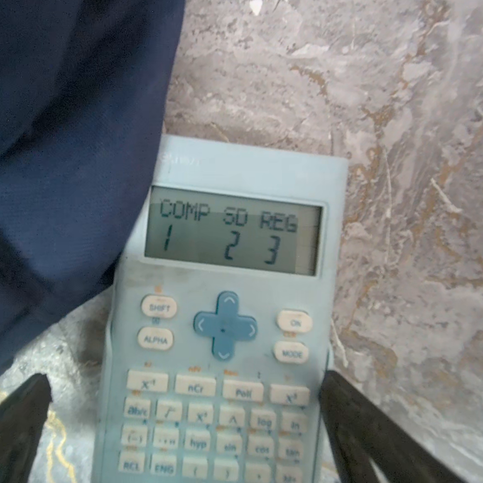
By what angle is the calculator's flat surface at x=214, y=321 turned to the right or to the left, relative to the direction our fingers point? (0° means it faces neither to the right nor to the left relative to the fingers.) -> left by 1 deg
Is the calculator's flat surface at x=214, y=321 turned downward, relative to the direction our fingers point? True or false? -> false
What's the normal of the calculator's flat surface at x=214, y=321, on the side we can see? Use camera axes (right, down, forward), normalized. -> [0.21, 0.02, -0.98]
